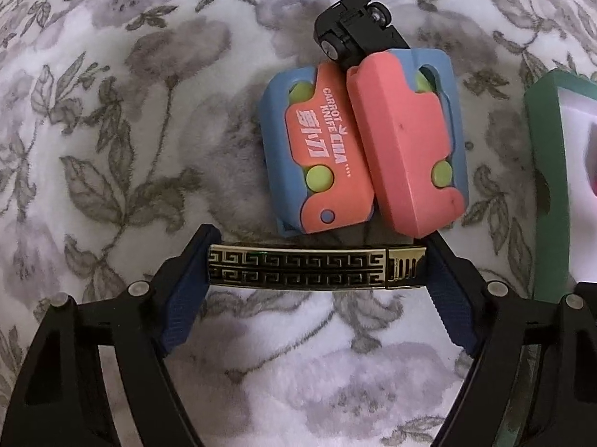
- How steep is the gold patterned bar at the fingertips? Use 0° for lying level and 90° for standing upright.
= 0 degrees.
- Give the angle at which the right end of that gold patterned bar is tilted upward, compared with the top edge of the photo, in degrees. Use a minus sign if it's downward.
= -1
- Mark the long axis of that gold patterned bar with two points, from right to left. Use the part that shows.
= (426, 267) and (207, 263)
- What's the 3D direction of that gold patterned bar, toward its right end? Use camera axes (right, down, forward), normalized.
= x=1.00, y=0.04, z=-0.02
